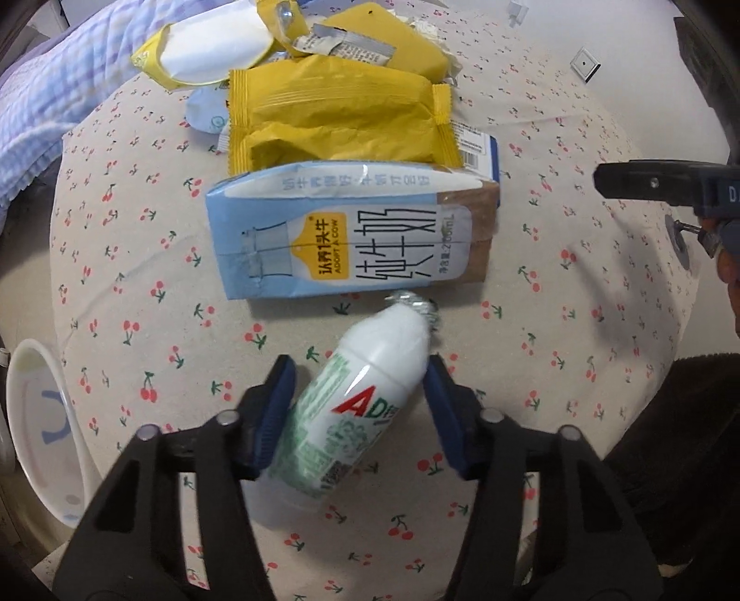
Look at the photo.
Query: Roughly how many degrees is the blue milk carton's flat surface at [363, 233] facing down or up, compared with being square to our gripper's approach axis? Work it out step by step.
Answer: Normal (right, down, forward): [0.05, 0.45, -0.89]
Fingers: [-0.05, -0.30, 0.95]
Result: 9° down
